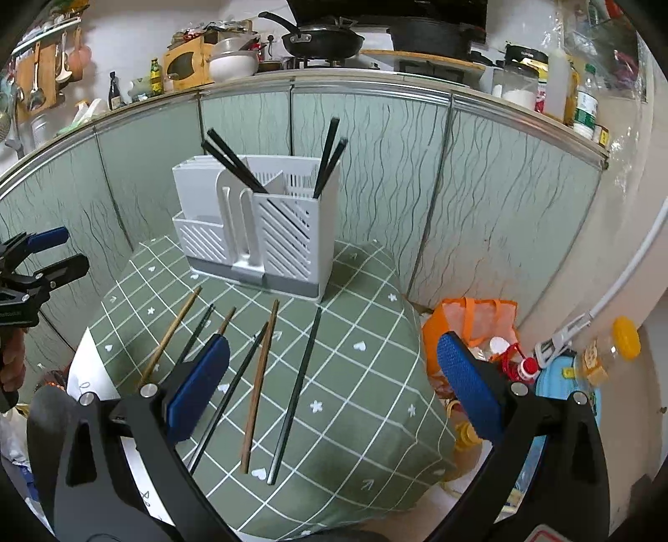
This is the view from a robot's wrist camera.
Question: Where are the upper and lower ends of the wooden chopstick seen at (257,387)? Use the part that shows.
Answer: (277,299) and (242,473)

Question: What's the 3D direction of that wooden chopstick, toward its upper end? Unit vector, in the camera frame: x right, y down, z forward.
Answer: [0.04, -0.69, 0.72]

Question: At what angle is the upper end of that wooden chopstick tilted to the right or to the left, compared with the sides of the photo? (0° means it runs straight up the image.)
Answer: Right by 11 degrees.

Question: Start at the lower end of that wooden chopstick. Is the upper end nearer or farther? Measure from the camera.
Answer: Farther.

